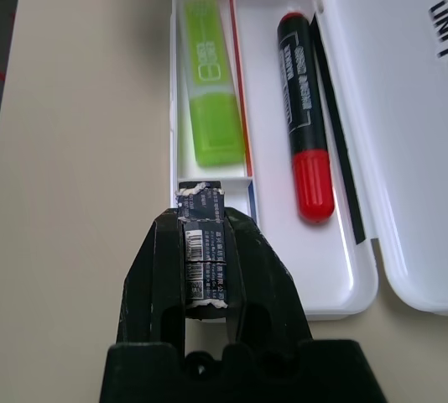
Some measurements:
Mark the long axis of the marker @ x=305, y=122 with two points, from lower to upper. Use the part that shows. x=318, y=222 and x=291, y=12
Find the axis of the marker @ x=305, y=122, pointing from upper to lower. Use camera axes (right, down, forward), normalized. (0.03, 0.94, -0.33)
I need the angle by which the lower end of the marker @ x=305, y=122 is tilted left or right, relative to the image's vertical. Right by 7 deg.
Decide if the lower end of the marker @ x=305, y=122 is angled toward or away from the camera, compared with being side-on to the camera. Toward the camera.
